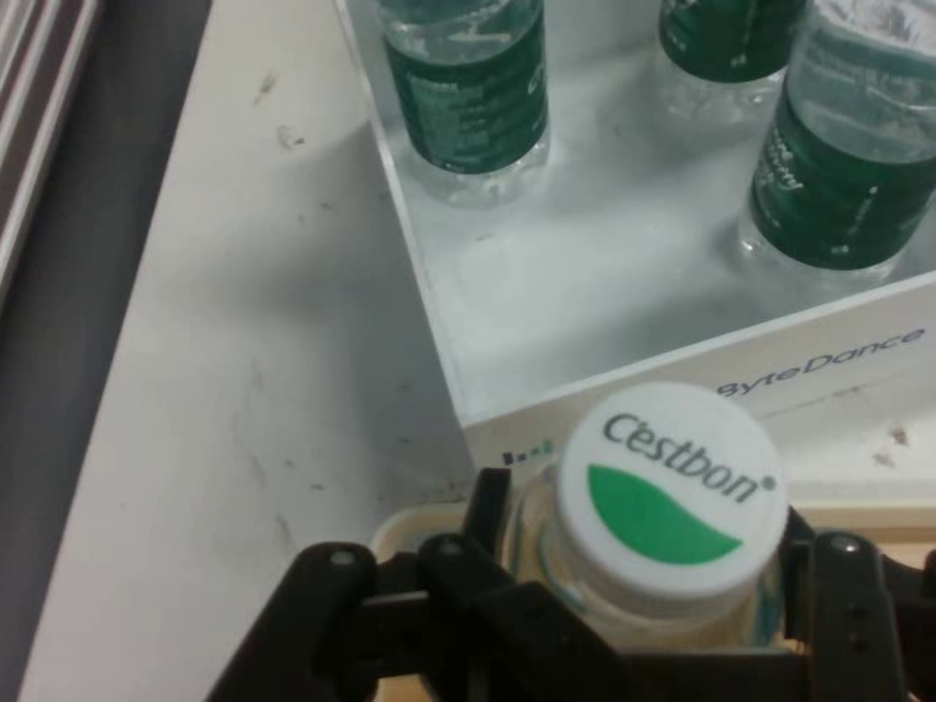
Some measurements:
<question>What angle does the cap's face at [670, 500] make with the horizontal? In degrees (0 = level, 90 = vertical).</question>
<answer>16 degrees</answer>
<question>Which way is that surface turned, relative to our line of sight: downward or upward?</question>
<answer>Upward</answer>
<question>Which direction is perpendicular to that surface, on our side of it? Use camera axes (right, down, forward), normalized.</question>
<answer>x=-0.07, y=-0.65, z=-0.76</answer>
